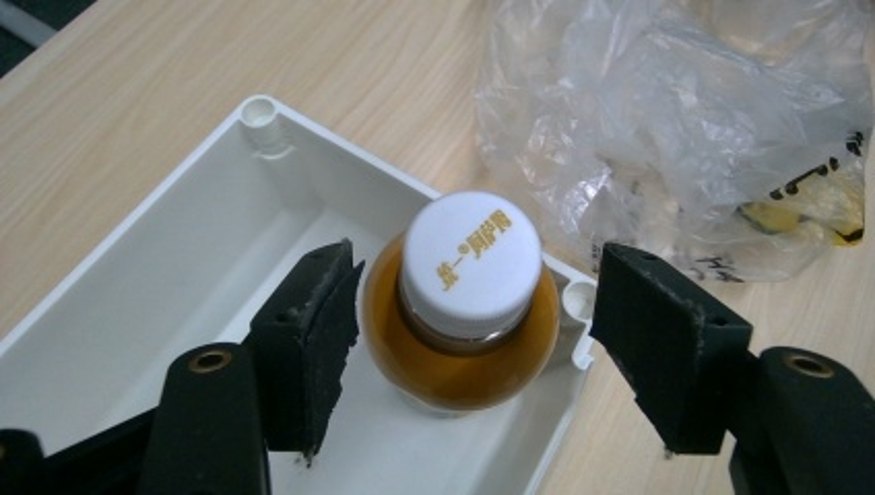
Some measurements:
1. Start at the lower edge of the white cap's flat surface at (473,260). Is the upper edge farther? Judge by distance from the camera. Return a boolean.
True
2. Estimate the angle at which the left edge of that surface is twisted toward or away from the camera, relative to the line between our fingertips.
1° toward.
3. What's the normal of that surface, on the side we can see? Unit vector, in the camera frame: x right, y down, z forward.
(0.02, -0.34, -0.94)
